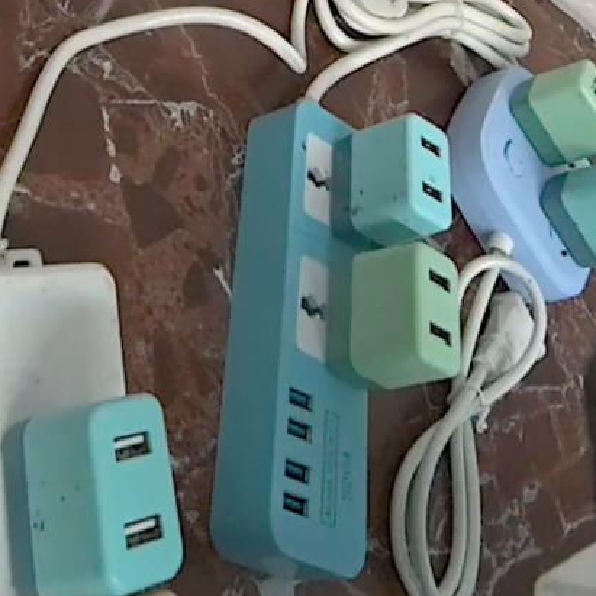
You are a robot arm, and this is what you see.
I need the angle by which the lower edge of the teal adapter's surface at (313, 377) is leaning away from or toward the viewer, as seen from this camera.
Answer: Toward by 10 degrees.
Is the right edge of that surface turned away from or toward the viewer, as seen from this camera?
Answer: Away.
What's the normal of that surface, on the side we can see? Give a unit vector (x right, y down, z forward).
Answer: [0.70, -0.17, -0.69]
